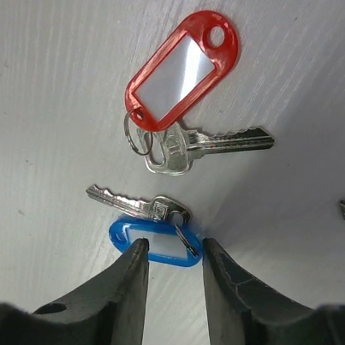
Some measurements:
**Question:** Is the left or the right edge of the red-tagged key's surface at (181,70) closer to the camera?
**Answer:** the right edge

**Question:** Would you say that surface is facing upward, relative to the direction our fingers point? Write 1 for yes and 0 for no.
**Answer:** 1

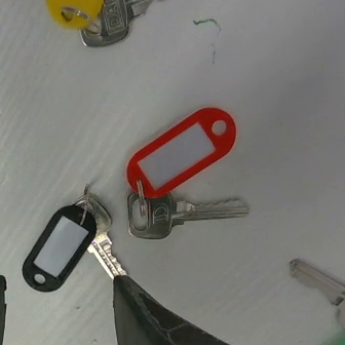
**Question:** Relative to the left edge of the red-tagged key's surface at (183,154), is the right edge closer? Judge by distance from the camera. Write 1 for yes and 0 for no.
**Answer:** 0

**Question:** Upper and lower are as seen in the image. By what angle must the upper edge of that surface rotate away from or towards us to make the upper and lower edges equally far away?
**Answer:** turn it 5 degrees away from us

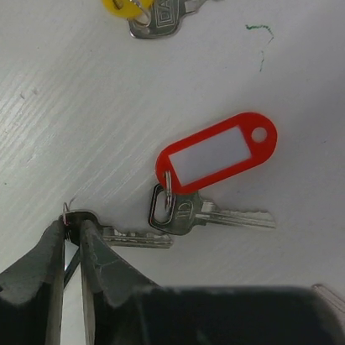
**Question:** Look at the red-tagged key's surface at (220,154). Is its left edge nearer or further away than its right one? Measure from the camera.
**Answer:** nearer

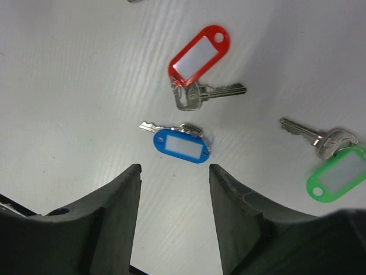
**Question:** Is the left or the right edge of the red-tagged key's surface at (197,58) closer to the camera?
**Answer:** the right edge

